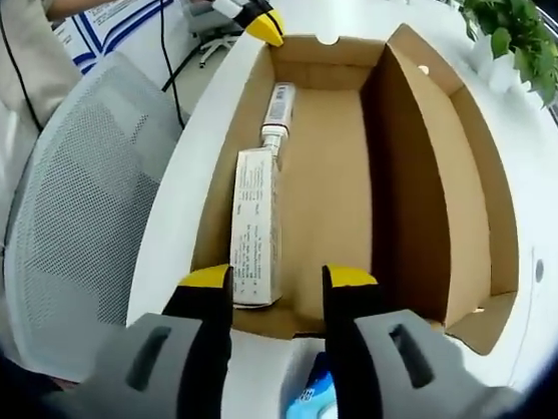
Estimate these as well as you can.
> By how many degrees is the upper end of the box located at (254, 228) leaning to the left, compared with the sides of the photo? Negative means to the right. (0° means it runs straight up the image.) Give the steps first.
Ends: upper (259, 148); lower (251, 307)
Result: -3
